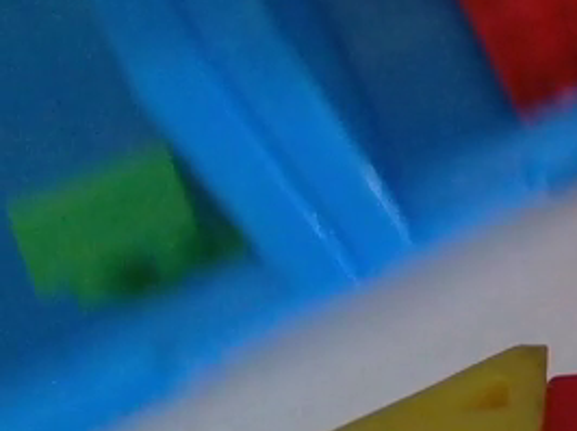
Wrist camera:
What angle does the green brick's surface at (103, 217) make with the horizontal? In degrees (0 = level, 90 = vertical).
3°.
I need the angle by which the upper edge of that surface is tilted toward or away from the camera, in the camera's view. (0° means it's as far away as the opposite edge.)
Away by 7°.
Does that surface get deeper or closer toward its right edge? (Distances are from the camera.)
Closer.
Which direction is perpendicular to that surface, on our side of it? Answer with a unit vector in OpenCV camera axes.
[-0.19, -0.11, -0.98]
